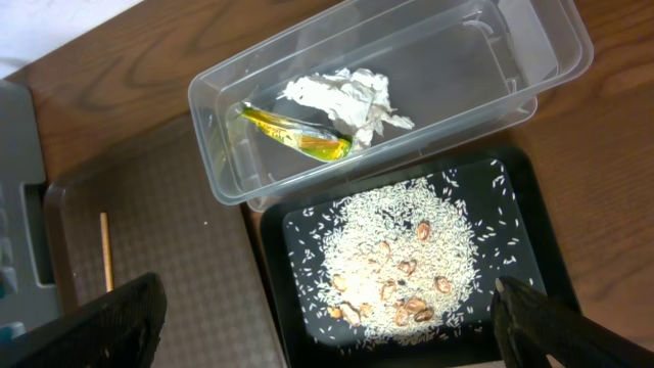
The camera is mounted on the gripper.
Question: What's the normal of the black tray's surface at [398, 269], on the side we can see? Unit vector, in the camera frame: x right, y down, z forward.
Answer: x=-0.25, y=-0.07, z=-0.97

